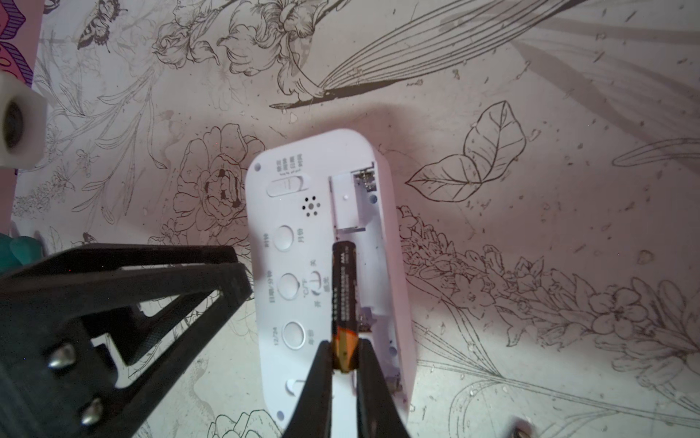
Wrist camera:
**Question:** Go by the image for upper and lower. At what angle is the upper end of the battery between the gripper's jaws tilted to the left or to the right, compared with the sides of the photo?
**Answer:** 0 degrees

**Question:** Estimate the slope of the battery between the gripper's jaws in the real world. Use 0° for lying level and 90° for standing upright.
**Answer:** 20 degrees

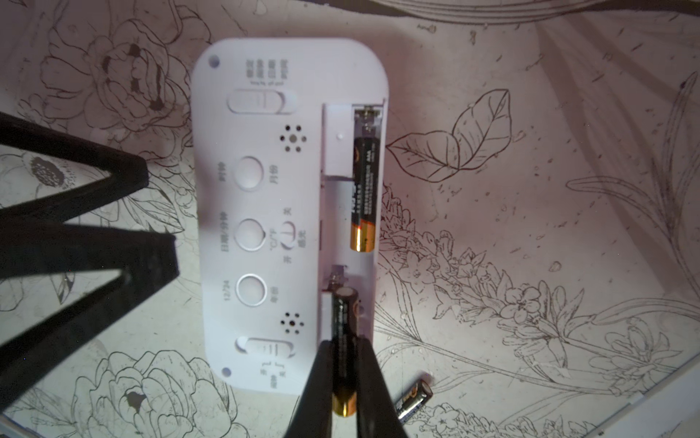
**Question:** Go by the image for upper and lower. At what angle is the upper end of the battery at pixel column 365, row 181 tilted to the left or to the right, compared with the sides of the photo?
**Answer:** 2 degrees right

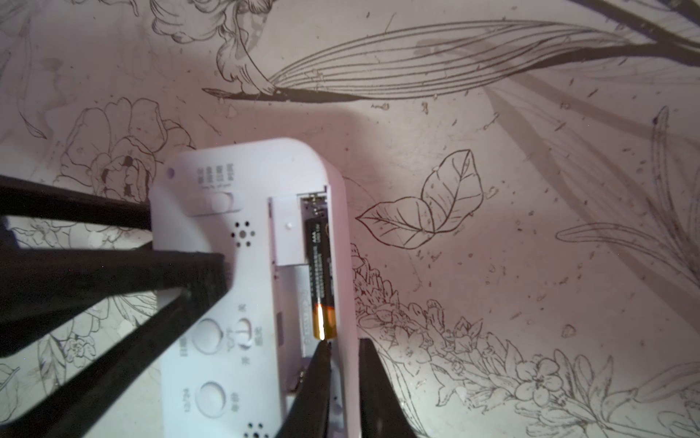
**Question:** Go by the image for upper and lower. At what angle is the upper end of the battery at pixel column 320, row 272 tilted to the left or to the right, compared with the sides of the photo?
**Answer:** 5 degrees left

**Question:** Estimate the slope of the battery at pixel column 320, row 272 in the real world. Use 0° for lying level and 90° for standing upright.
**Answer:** 0 degrees

